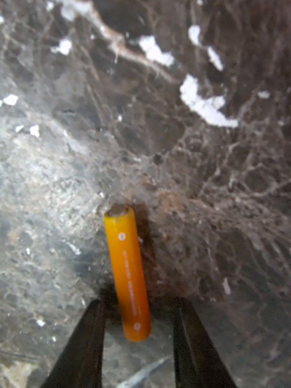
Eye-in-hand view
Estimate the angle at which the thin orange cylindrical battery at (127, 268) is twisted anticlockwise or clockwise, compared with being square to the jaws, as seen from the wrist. Anticlockwise by 8°
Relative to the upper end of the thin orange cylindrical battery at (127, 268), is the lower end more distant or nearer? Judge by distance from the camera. More distant
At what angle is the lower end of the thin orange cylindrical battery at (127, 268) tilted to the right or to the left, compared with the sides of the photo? Right by 8°
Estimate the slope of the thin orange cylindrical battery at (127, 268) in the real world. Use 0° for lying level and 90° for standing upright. 1°
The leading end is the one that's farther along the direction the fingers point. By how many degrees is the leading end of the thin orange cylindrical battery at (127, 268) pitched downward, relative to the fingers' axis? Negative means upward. -73
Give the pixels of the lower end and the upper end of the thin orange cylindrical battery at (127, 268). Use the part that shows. (138, 341) and (118, 205)
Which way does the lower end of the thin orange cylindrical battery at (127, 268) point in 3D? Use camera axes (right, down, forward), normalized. [0.13, 0.95, 0.27]
